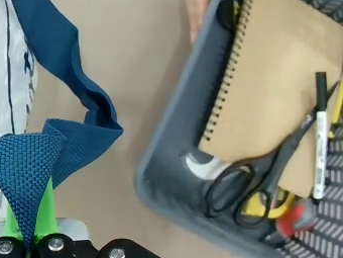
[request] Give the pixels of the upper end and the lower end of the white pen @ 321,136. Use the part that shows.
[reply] 320,72 and 317,200
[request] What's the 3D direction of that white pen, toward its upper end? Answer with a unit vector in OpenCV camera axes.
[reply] x=-0.02, y=-1.00, z=-0.07
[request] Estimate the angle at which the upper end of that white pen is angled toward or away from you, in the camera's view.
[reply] 5 degrees toward
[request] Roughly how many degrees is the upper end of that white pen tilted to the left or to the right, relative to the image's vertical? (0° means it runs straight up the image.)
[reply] 1 degree right
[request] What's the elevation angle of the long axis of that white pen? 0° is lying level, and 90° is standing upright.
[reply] 8 degrees
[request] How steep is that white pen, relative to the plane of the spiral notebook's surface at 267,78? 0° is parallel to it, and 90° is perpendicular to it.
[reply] 3 degrees
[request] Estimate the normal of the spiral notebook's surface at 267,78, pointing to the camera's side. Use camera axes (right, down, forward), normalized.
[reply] x=0.10, y=0.01, z=-0.99
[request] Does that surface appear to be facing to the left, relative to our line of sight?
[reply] No
